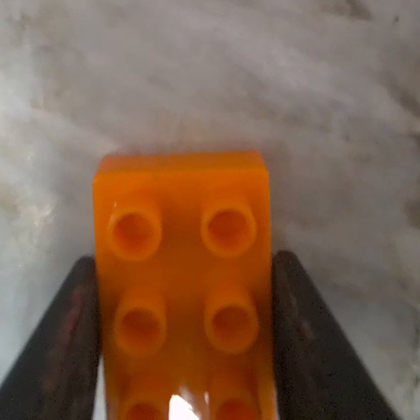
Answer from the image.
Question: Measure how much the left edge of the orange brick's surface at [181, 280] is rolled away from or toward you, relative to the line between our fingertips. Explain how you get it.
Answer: Normal (right, down, forward): (0.05, 0.34, -0.94)
Line between the fingertips: (1.00, -0.02, 0.06)
Result: 1 degree away from me.

